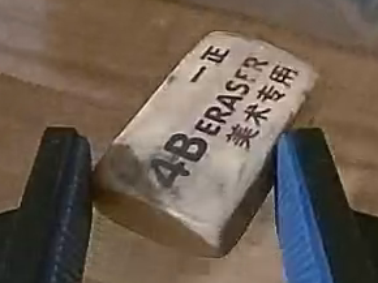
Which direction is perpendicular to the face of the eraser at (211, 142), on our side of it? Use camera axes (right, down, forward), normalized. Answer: x=0.07, y=-0.66, z=-0.75
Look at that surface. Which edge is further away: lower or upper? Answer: The upper edge.
